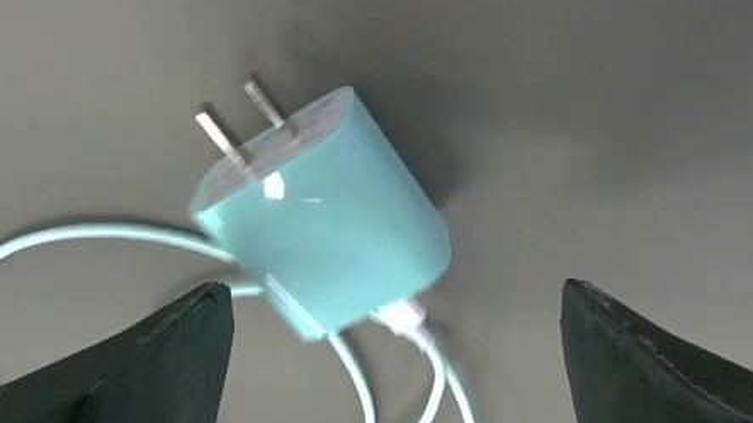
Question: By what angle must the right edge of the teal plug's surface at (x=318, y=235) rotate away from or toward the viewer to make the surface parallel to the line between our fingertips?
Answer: turn it toward the viewer by 2 degrees

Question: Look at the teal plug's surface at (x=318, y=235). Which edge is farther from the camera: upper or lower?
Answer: lower

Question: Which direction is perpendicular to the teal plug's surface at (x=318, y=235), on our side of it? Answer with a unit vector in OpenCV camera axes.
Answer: x=0.00, y=0.48, z=-0.88

